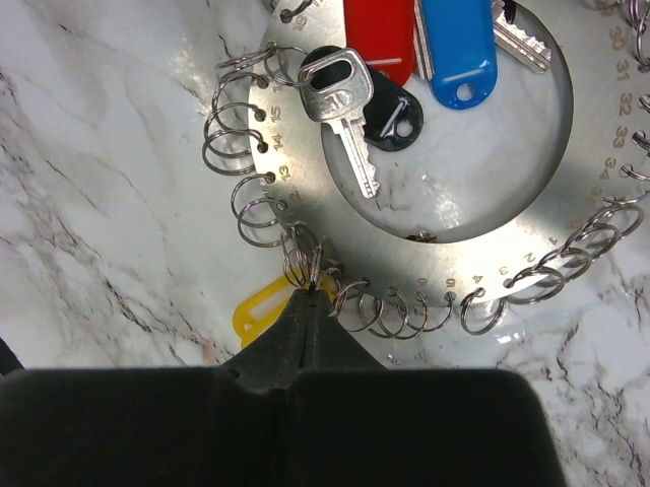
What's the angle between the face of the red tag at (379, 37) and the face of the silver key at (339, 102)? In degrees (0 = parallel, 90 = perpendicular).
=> 14°.
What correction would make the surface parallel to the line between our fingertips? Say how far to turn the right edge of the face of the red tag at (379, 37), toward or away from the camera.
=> Turn it away from the camera by 7°.
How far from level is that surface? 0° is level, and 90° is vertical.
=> 4°.
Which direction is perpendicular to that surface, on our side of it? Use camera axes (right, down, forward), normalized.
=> [-0.13, 0.24, -0.96]
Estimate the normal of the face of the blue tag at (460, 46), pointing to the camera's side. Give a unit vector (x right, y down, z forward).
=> [-0.22, 0.25, -0.94]
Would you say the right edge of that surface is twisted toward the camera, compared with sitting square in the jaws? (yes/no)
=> Yes.
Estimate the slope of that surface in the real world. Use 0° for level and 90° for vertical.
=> 8°.
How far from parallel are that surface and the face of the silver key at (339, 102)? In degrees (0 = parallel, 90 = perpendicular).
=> 17°.
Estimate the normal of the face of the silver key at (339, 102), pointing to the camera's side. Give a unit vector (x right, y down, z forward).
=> [-0.01, 0.45, -0.89]
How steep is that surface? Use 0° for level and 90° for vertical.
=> 11°.
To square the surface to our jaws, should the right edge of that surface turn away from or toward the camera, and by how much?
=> Turn it away from the camera by 1°.
